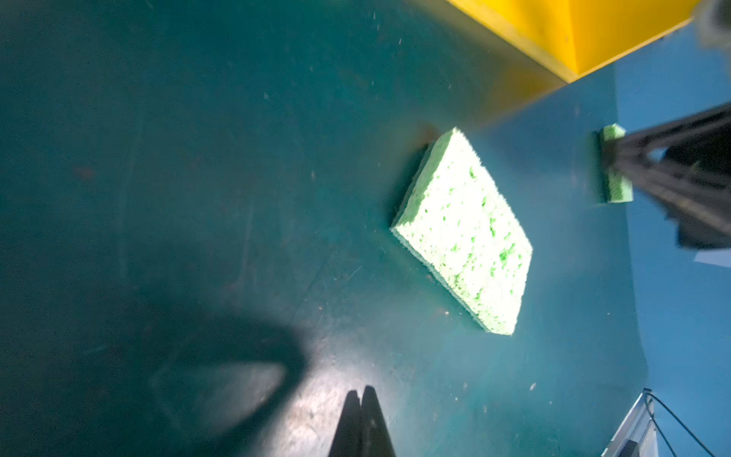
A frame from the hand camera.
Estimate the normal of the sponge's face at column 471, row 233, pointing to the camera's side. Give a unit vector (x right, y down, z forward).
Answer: (0.55, -0.09, -0.83)
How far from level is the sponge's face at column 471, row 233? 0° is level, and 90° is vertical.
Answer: 3°
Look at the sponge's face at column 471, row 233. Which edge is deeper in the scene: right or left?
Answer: right
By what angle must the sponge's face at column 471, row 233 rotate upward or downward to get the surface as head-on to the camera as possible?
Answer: turn it 7° down
